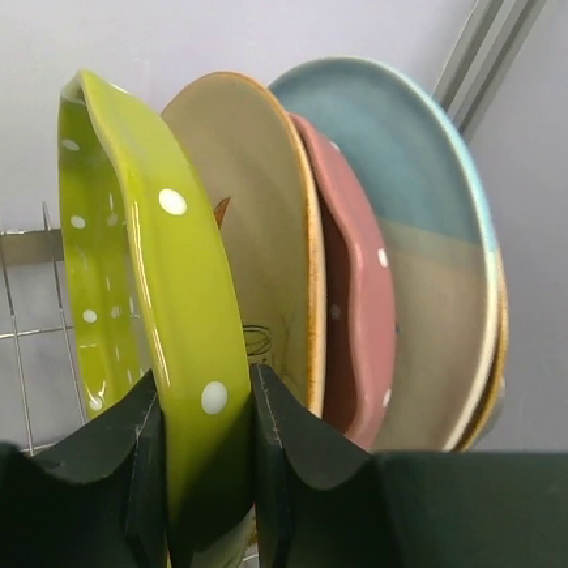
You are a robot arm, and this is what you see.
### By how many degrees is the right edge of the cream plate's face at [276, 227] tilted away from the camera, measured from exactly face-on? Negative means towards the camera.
-55

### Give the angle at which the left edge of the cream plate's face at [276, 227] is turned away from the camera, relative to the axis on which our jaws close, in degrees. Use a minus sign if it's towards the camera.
61

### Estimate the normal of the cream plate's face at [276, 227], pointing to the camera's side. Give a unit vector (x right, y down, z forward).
x=-0.81, y=-0.01, z=-0.58

